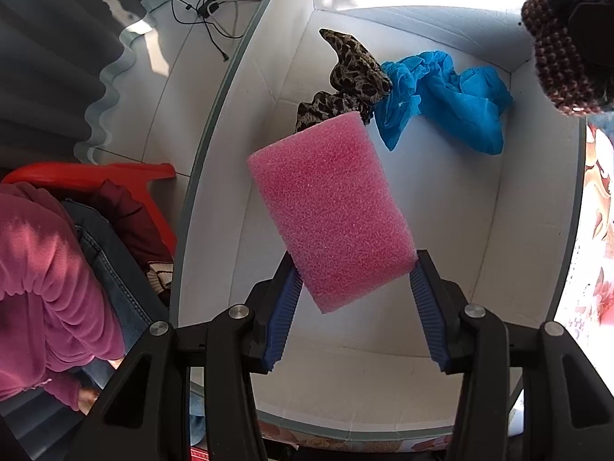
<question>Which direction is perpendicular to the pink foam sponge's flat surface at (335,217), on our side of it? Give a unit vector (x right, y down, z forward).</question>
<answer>x=-0.03, y=0.17, z=-0.98</answer>
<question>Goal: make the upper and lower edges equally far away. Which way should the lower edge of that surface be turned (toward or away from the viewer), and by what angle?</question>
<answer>turn it 7 deg toward the viewer</answer>
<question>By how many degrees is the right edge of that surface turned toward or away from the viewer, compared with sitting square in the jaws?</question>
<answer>7 deg away from the viewer</answer>
